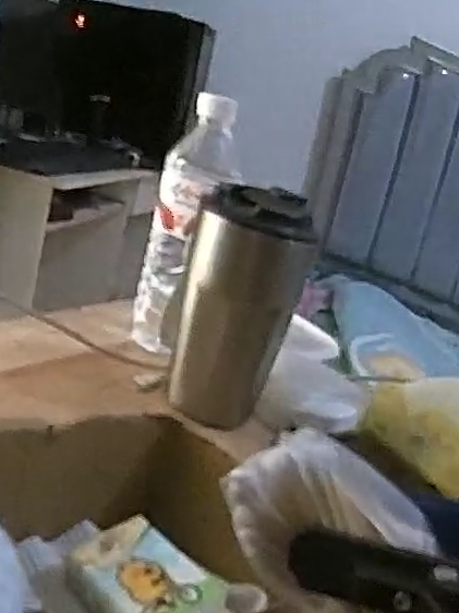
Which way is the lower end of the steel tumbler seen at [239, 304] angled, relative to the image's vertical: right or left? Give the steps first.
Ends: lower [205, 424]; upper [266, 184]
Result: left
